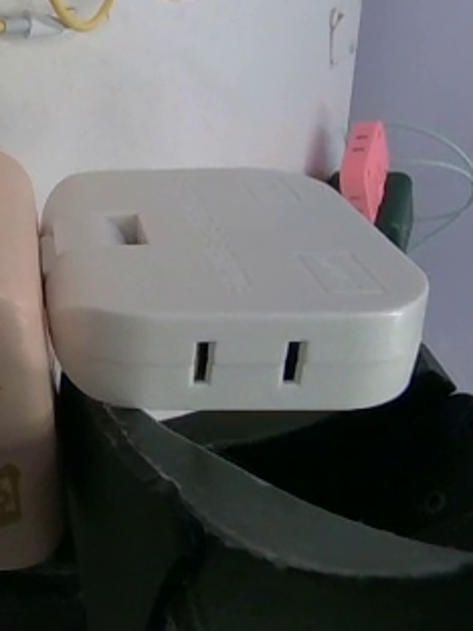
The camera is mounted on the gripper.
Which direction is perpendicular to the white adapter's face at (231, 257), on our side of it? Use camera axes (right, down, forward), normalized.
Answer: [0.10, -0.85, -0.51]
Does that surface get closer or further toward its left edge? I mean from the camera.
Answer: closer
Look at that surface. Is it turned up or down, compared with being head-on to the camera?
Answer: up
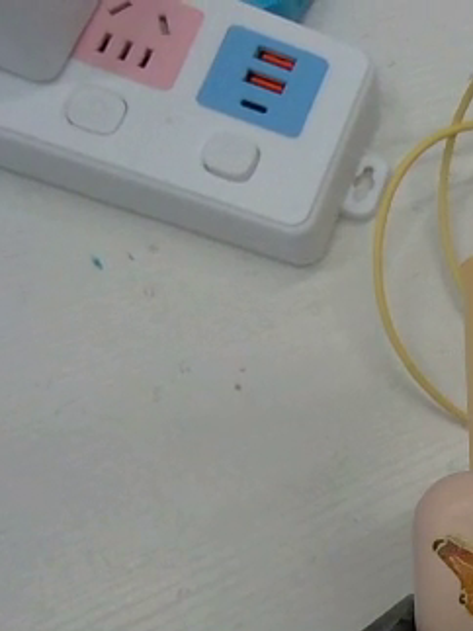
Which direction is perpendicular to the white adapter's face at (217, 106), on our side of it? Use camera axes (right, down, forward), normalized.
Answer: [-0.19, -0.36, -0.91]
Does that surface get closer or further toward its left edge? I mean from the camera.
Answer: further
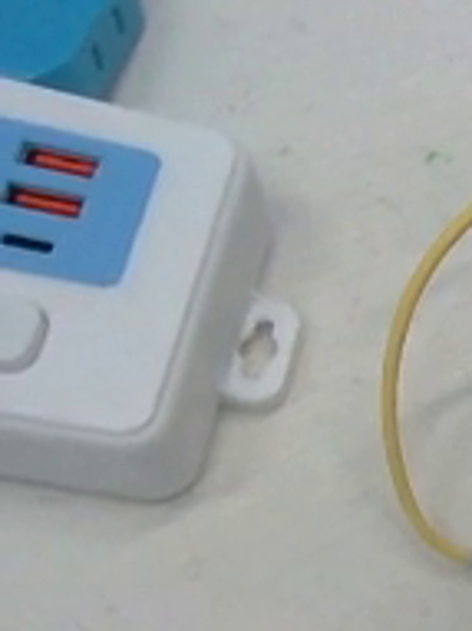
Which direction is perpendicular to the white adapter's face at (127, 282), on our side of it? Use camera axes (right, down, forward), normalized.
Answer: [-0.14, -0.52, -0.84]
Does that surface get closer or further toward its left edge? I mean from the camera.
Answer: further
